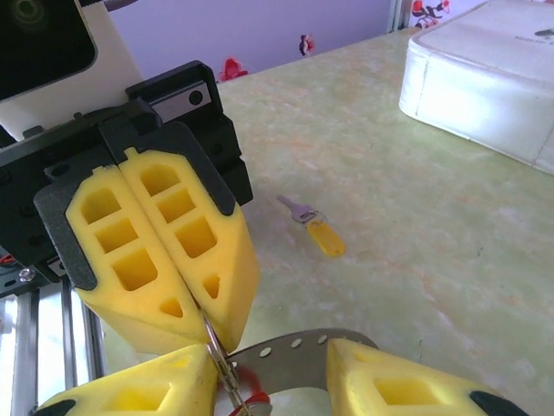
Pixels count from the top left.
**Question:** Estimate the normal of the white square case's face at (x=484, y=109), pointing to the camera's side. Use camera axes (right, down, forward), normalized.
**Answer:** (-0.79, 0.46, -0.40)

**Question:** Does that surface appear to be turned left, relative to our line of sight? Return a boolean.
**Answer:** True

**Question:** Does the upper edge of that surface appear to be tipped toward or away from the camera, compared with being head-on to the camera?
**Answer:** Toward the camera

